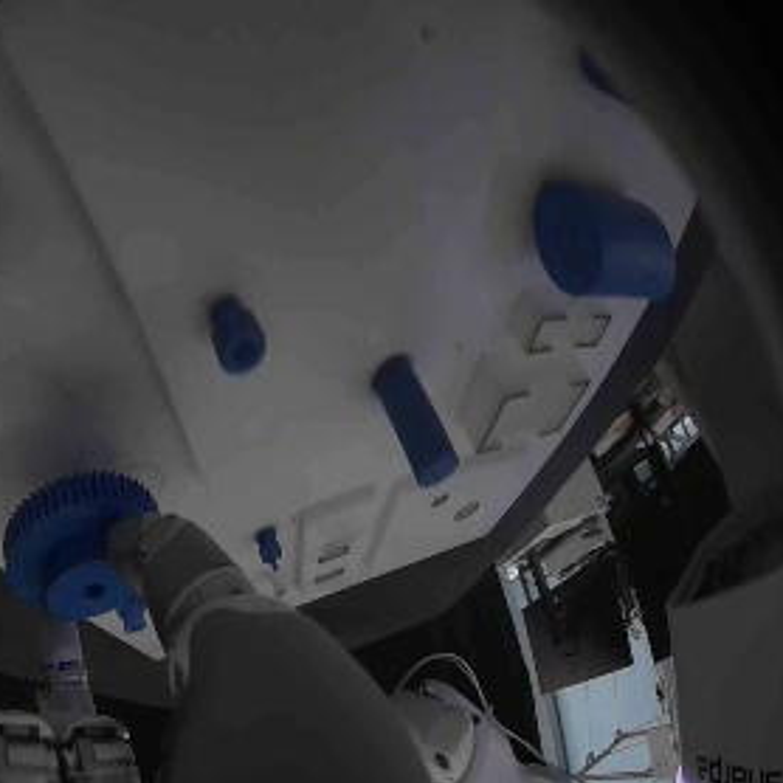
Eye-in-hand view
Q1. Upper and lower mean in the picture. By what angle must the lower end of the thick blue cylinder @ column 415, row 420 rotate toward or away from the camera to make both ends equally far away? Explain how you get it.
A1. Ends: lower column 442, row 479; upper column 385, row 364
Axis, upper to lower (right, down, forward): (0.47, 0.73, -0.50)
Result: Turn it away from the camera by 26 deg

